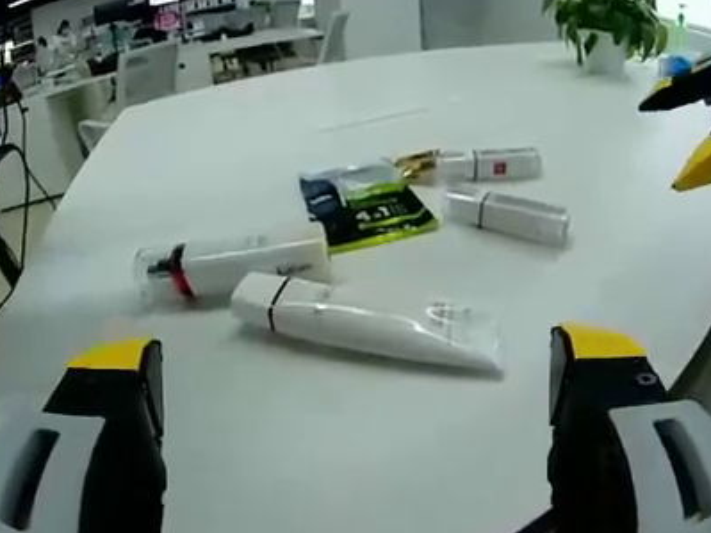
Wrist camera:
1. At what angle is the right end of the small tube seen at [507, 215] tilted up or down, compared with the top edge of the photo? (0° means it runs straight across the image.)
13° down
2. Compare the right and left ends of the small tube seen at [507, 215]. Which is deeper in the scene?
left
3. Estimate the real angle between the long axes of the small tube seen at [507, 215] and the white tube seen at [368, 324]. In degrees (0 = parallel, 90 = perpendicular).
21°
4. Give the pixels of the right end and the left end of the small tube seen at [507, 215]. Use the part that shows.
[569, 229] and [444, 200]
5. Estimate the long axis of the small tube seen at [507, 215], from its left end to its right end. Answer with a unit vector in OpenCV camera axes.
(0.81, 0.32, -0.49)
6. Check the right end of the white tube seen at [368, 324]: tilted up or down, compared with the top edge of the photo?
down
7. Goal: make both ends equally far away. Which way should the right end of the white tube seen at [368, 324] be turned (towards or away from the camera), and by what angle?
turn it 8° away from the camera
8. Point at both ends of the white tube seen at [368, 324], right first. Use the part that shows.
[506, 345] and [233, 289]
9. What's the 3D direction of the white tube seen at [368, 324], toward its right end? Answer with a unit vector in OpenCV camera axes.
(0.96, 0.19, -0.18)
